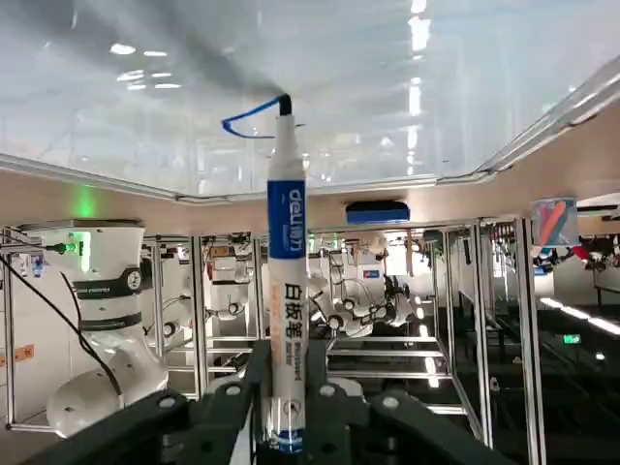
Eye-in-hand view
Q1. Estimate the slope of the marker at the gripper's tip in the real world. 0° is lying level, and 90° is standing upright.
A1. 83°

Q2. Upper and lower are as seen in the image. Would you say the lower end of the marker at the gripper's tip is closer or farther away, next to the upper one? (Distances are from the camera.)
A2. farther away

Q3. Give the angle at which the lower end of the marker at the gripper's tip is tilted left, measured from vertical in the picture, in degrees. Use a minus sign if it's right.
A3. 0

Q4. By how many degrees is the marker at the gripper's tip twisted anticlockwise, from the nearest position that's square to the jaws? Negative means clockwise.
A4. 0

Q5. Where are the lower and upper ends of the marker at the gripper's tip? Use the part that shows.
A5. x=288, y=453 and x=285, y=95

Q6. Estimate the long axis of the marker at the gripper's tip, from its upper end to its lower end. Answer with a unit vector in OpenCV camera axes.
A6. (0.00, 1.00, 0.09)

